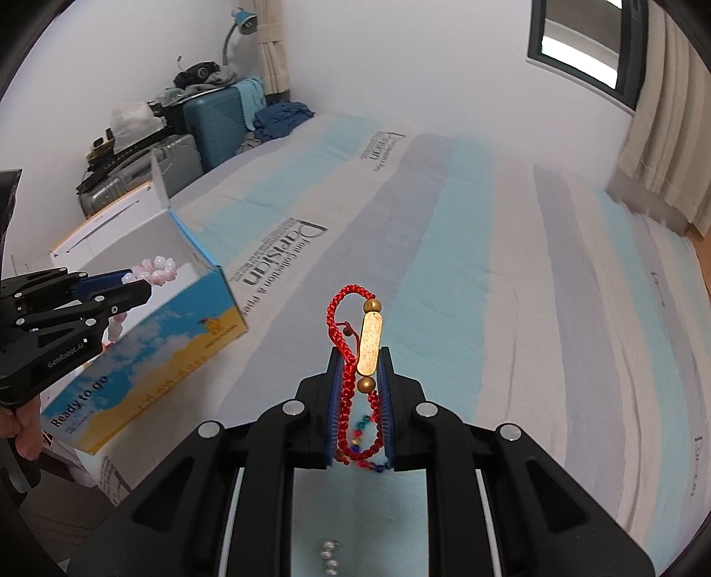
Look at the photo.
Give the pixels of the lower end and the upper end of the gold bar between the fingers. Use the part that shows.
[365, 376] and [374, 311]
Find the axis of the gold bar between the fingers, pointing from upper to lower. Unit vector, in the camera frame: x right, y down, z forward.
x=-0.15, y=0.87, z=-0.47
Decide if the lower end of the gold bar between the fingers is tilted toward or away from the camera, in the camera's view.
Toward the camera.
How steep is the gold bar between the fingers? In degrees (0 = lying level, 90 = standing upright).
14 degrees.
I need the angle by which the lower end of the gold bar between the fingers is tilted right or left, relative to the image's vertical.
Left by 8 degrees.
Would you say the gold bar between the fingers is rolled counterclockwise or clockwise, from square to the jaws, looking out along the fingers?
Clockwise.
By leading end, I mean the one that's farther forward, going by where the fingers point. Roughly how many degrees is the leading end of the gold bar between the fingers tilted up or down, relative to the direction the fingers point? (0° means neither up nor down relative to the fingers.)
Up by 47 degrees.
